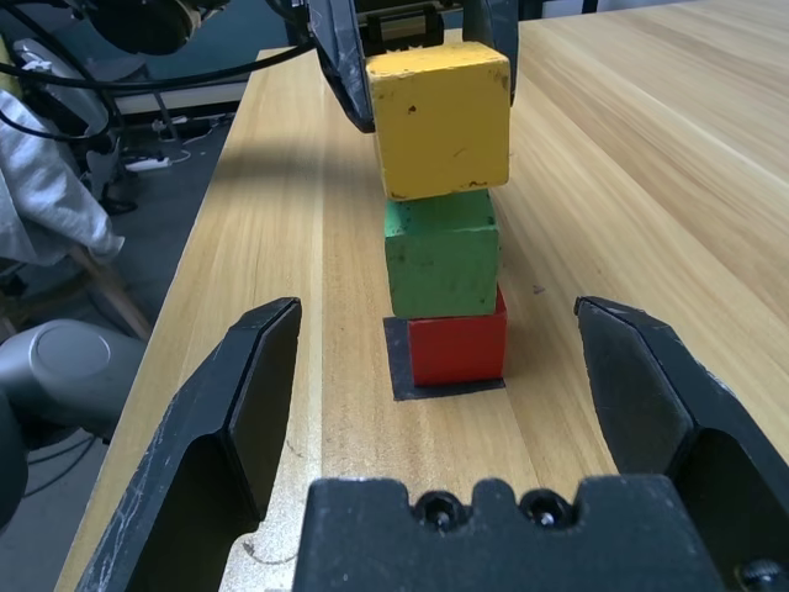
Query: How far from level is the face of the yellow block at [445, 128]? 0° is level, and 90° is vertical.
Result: 85°
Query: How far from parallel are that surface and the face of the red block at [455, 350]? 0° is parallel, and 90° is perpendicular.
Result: 3°
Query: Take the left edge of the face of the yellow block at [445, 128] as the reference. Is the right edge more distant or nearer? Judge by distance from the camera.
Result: more distant
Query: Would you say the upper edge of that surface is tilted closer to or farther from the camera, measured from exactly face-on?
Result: closer to the camera
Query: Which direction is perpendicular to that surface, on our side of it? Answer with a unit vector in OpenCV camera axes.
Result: (0.09, 0.58, -0.81)
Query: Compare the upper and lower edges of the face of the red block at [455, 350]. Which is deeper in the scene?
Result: the lower edge
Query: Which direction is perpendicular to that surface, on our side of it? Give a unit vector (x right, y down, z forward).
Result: (0.06, 0.61, -0.79)
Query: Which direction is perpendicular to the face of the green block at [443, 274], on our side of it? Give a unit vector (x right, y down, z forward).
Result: (0.02, 0.62, -0.78)
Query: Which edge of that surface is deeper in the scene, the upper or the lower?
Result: the lower edge
